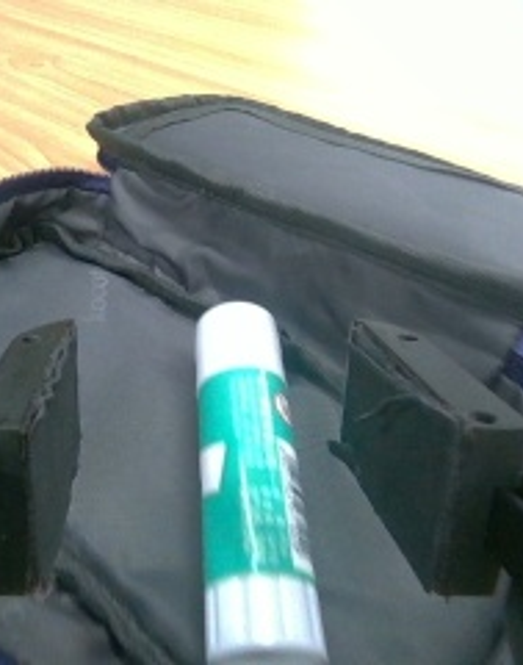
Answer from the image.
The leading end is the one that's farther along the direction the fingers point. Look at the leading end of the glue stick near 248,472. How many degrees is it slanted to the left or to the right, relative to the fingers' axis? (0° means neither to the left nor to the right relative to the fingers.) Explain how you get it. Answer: Ends: upper 239,302; lower 257,664
Axis, lower to upper (right, down, forward): [-0.06, -0.74, 0.67]
Fingers: [-0.16, -0.31, 0.94]
Result: Right by 3°.
